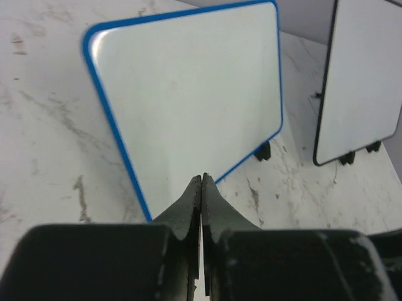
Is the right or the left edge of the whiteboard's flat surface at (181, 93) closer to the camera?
Left.
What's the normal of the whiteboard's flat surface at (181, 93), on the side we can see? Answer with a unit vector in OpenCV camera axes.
x=0.69, y=0.21, z=-0.70
